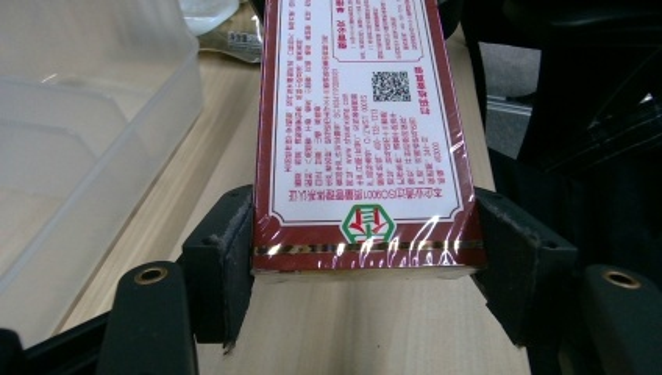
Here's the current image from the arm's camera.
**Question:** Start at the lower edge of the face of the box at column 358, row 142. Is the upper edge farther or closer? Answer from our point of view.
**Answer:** Farther.

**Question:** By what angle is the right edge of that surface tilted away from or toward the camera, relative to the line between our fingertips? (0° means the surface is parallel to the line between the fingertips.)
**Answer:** 1° away.

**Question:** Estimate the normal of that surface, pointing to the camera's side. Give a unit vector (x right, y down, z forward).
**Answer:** (0.02, -0.35, -0.94)

